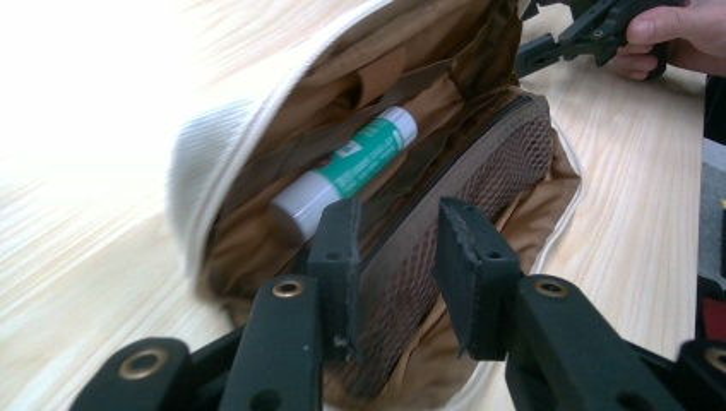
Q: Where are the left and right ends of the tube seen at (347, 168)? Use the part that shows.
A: (284, 220) and (411, 115)
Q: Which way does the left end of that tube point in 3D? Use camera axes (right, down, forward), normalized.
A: x=-0.62, y=0.58, z=-0.53
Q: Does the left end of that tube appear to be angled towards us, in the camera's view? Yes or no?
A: Yes.
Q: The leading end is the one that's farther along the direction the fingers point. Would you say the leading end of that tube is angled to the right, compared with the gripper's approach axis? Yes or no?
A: Yes.
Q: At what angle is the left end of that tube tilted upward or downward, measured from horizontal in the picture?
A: 40 degrees down.
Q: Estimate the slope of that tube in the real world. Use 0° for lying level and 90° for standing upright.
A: 0 degrees.
